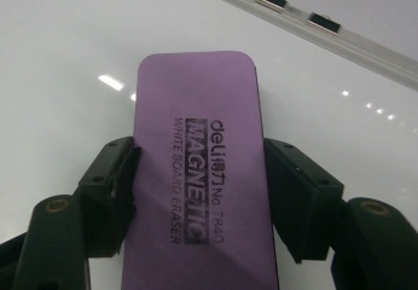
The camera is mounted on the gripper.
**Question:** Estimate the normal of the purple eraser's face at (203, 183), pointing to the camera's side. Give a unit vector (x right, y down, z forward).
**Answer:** [0.03, -0.30, -0.95]

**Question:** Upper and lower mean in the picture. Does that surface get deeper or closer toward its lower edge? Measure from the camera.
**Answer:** Closer

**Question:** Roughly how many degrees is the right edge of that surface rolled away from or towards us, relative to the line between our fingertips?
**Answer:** 6 deg towards

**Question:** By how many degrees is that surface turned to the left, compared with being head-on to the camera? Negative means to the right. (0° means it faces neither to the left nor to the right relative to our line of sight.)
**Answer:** -1

